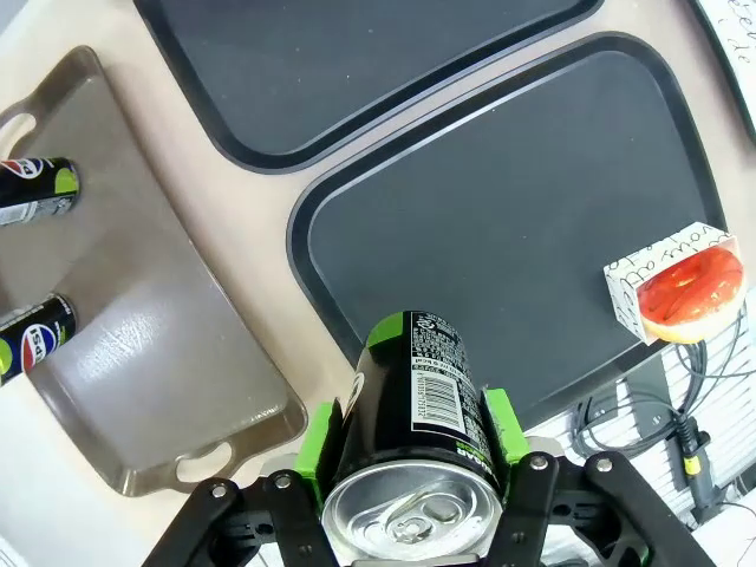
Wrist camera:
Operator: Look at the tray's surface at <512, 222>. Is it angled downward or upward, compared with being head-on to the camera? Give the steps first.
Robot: Normal (right, down, forward): (-0.04, 0.29, -0.96)
Result: Down
